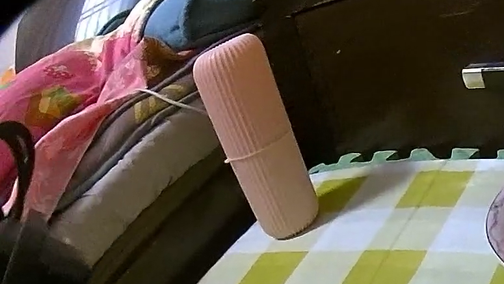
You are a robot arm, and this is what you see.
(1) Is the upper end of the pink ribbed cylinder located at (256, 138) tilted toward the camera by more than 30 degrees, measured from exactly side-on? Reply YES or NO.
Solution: NO
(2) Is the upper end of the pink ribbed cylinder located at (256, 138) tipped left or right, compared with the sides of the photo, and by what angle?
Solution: Left by 22 degrees.
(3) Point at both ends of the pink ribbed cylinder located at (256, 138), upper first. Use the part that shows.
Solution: (220, 44) and (297, 233)
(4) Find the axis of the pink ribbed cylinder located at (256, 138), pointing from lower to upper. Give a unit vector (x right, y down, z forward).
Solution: [-0.41, -0.87, -0.29]
